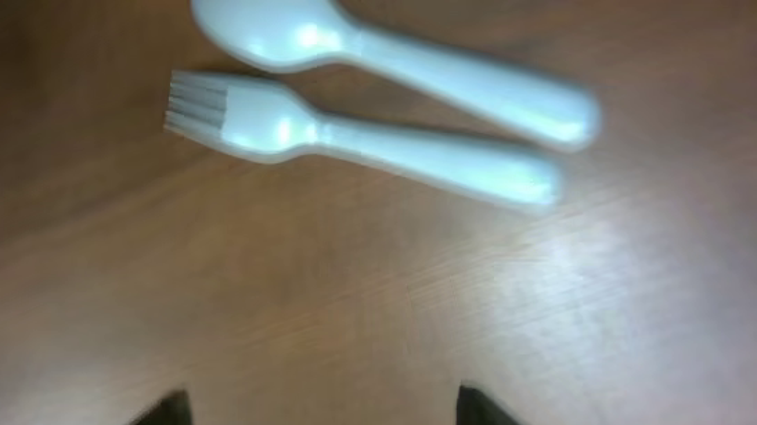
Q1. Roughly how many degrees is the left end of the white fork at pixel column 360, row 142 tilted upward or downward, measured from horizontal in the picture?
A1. up by 11 degrees

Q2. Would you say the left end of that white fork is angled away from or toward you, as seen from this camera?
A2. toward

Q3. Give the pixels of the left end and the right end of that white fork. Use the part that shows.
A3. column 167, row 105 and column 563, row 182

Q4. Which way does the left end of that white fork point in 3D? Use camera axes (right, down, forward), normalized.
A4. x=-0.96, y=-0.18, z=-0.23

